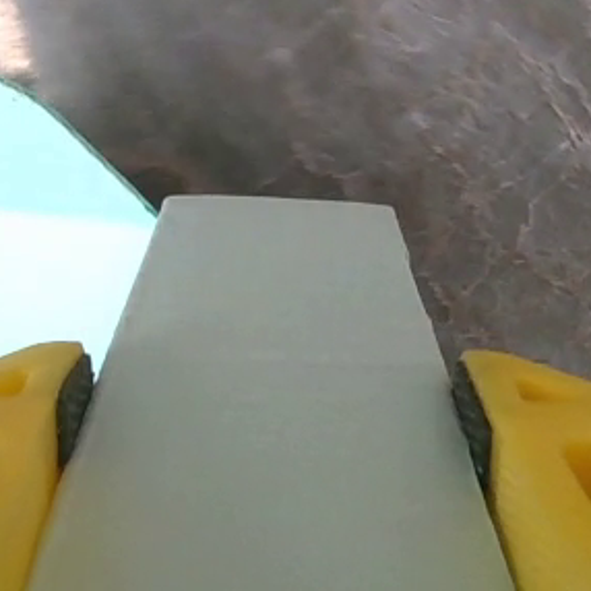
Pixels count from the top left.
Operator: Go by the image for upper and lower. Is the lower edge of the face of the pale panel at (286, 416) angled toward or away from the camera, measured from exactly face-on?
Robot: toward the camera
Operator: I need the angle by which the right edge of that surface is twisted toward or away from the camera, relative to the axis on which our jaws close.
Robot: away from the camera by 5 degrees
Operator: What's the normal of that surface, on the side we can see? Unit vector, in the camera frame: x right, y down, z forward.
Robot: x=0.10, y=-0.89, z=-0.44
